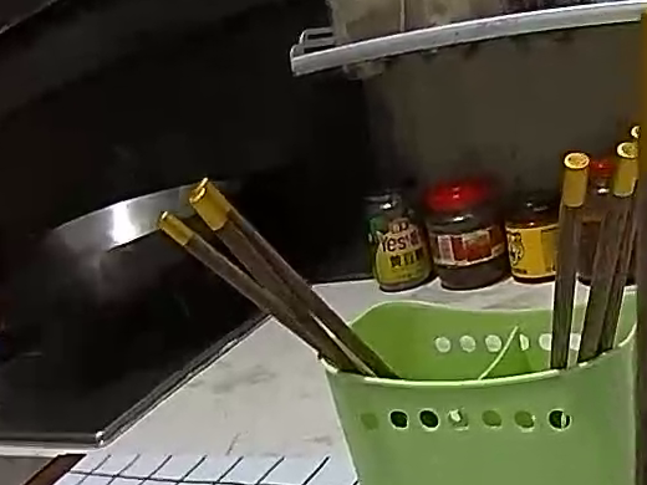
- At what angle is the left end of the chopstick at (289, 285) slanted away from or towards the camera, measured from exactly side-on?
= 36° towards.
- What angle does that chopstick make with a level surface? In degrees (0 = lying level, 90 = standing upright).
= 54°.
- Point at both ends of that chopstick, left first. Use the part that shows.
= (191, 189) and (390, 380)
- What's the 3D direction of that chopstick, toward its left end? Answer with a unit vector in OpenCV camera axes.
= (-0.57, -0.60, -0.56)
